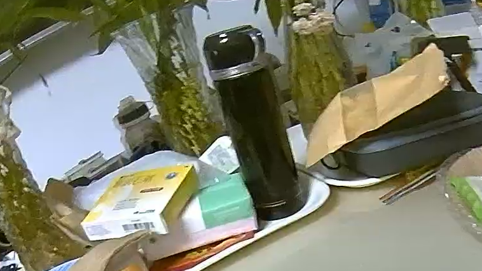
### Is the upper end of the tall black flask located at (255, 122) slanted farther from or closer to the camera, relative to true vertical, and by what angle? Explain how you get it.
Ends: upper (225, 30); lower (284, 216)
Axis, lower to upper (right, down, forward): (-0.30, -0.91, -0.27)
Up: (-0.31, -0.91, -0.28)
Result: 1 degree farther.

